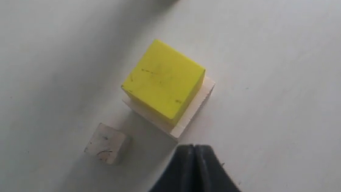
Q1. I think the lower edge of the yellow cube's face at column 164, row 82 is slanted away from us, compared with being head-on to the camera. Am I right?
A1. No

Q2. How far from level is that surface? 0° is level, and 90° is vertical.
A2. 1°

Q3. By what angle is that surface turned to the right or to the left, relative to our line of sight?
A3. 5° to the left

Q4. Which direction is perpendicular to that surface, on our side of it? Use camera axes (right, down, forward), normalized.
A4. [-0.06, -0.20, -0.98]

